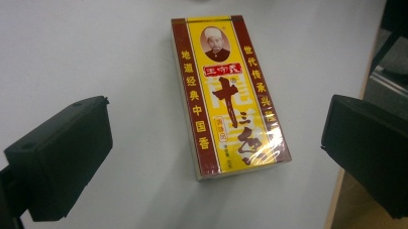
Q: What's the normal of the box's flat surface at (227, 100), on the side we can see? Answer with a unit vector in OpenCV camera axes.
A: [0.14, -0.38, -0.92]
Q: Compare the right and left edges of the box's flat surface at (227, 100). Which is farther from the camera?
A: The right edge.
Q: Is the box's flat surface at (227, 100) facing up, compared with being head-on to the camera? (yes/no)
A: Yes.
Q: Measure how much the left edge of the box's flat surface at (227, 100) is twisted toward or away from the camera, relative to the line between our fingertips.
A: 8° toward the camera.
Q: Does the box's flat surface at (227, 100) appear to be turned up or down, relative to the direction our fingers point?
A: Up.
